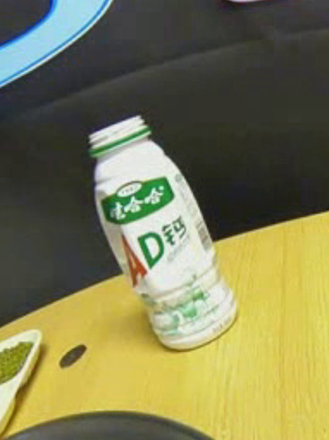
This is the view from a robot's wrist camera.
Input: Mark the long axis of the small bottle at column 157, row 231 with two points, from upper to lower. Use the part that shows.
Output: column 116, row 123 and column 207, row 341
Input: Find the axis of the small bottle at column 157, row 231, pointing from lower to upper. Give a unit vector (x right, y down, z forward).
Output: x=-0.38, y=-0.91, z=-0.16
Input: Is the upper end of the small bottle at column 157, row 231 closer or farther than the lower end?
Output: Closer.
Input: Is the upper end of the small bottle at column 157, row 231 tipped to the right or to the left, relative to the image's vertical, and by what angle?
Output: 23 degrees left.
